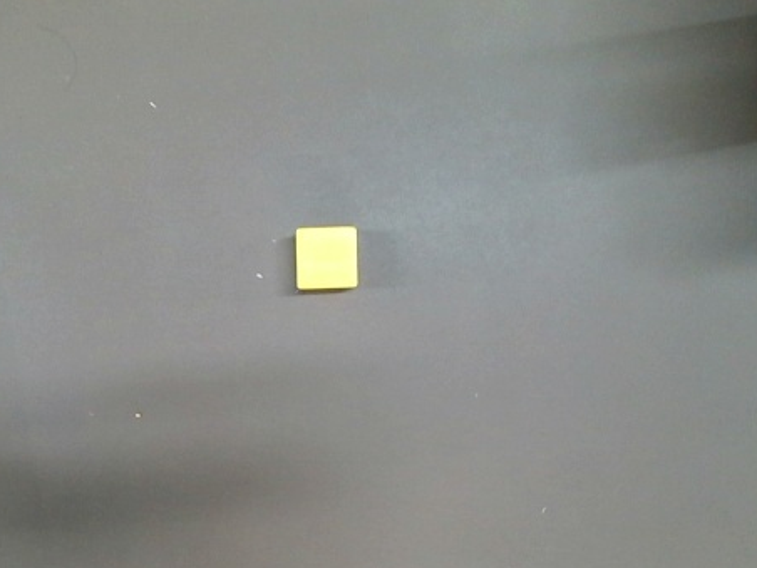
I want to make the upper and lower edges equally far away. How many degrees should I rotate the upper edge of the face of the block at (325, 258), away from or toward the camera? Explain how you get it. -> Normal (right, down, forward): x=0.03, y=0.06, z=-1.00
Result: turn it 1 deg away from the camera
